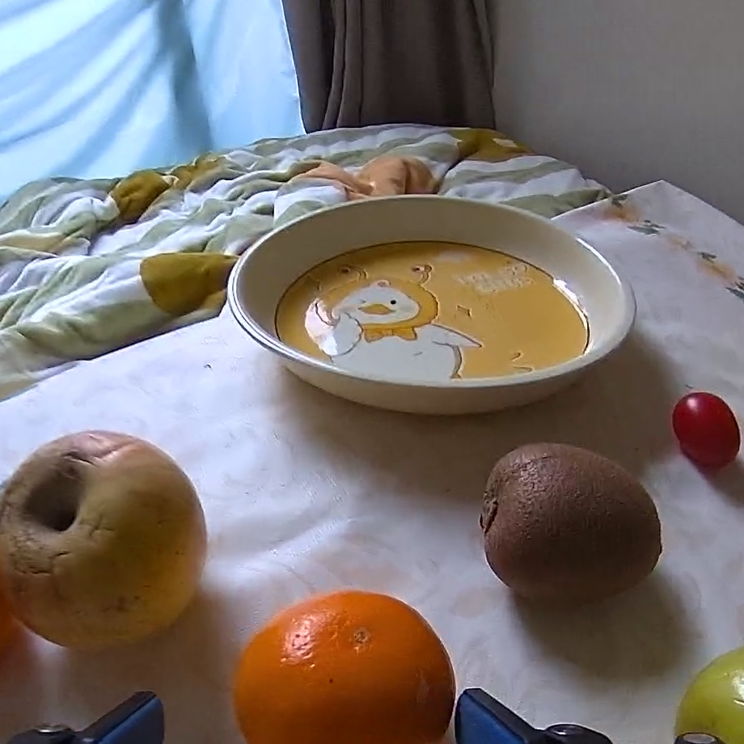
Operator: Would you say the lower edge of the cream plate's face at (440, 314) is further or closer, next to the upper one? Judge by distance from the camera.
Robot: Closer.
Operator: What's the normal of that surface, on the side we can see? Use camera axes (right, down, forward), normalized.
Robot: x=-0.05, y=-0.78, z=-0.63
